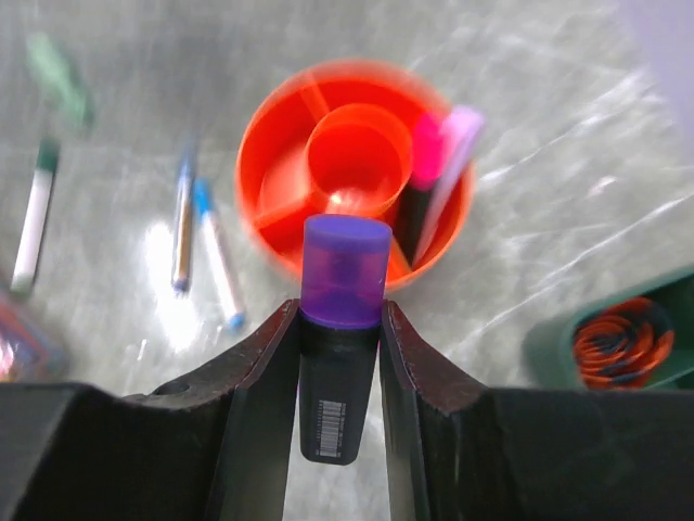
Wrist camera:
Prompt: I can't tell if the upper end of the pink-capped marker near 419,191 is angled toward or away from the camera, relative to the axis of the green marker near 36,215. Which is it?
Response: Toward.

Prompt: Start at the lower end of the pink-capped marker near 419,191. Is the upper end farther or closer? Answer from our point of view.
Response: Closer.

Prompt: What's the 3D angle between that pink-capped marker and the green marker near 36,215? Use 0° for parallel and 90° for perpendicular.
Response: 40°.

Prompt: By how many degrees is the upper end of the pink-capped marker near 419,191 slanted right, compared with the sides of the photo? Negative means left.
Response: 13

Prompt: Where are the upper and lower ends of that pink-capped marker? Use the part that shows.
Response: 436,115 and 402,262

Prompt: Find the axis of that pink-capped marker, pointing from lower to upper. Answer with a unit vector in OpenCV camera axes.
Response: x=0.15, y=-0.88, z=-0.45

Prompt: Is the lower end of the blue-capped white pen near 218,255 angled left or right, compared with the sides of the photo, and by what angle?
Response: Right by 15°.

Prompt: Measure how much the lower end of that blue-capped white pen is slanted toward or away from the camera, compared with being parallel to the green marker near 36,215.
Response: 0°.

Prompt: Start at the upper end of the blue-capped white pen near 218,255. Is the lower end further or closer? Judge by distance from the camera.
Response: Closer.

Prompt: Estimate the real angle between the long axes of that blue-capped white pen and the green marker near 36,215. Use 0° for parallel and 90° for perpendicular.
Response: 20°.

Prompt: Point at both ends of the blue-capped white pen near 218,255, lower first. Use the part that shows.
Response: 238,328 and 197,179

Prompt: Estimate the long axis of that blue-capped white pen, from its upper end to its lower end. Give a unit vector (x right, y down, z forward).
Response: x=0.29, y=0.95, z=-0.12

